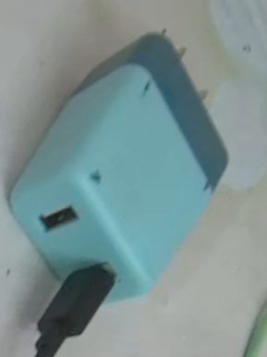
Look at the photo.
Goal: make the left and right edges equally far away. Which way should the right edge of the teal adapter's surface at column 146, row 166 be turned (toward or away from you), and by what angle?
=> Turn it 49° toward me.
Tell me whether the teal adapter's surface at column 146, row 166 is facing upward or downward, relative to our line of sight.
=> Up.
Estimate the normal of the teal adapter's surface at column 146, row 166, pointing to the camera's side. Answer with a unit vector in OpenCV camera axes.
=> [0.73, -0.22, -0.65]
